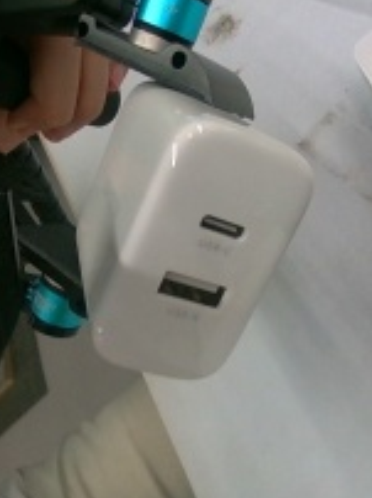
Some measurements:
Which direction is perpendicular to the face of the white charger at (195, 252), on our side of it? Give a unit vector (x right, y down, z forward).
[0.08, 0.38, -0.92]
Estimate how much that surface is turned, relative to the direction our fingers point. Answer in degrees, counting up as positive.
-5
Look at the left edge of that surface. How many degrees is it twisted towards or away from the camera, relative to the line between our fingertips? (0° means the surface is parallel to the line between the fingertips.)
2 degrees towards the camera.
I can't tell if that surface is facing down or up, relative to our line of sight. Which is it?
Down.
